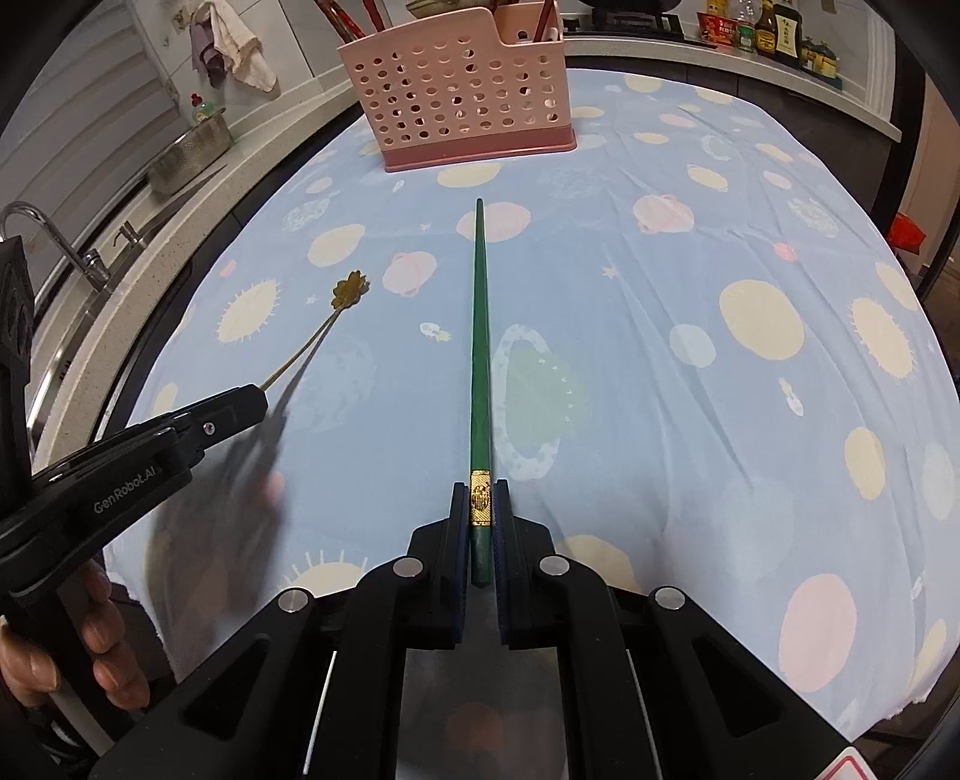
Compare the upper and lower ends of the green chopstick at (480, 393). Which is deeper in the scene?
Upper
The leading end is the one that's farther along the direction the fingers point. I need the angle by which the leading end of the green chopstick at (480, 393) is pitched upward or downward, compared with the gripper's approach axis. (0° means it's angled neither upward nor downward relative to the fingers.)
42 degrees up
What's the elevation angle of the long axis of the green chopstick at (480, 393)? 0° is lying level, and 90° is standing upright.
4 degrees
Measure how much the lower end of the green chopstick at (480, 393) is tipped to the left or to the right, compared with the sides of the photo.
0 degrees
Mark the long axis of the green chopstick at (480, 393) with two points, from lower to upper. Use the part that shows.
(480, 587) and (480, 199)
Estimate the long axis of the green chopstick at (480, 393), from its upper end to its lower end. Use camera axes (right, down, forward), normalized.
[0.00, 0.82, -0.58]
